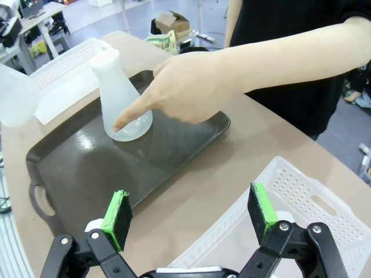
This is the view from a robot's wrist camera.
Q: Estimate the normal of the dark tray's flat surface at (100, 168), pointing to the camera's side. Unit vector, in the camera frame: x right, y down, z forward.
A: x=-0.07, y=-0.60, z=-0.80
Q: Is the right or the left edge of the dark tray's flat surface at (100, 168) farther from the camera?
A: The left edge
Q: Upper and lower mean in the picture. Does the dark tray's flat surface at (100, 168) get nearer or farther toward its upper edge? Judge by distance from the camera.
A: Farther
